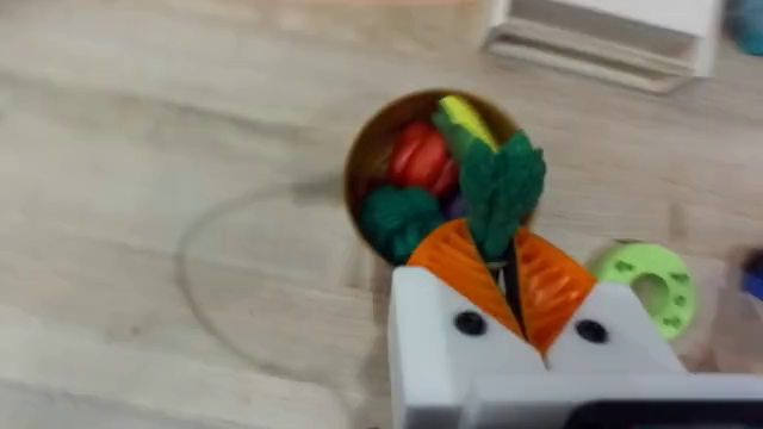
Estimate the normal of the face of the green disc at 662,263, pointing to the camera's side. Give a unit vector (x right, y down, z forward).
x=0.04, y=-0.07, z=-1.00
